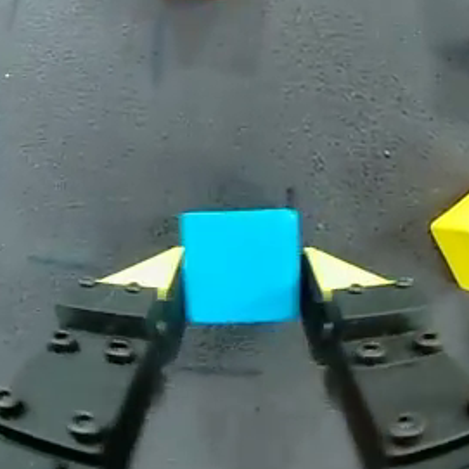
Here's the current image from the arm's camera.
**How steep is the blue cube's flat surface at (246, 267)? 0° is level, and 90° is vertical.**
6°

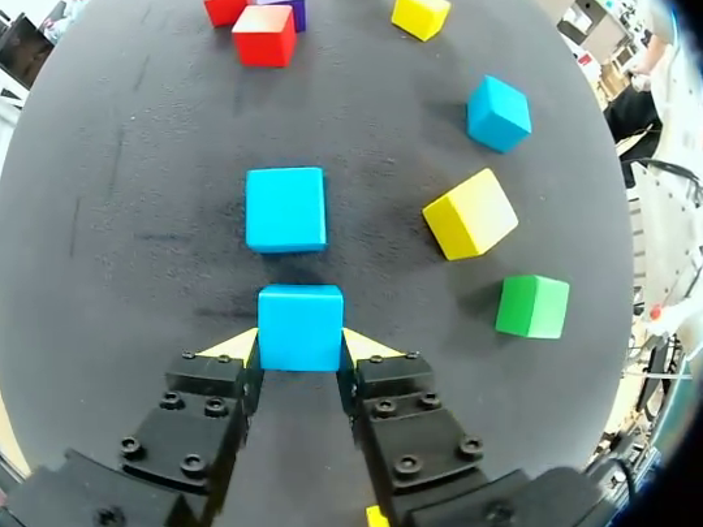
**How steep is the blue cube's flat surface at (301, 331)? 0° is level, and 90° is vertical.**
3°

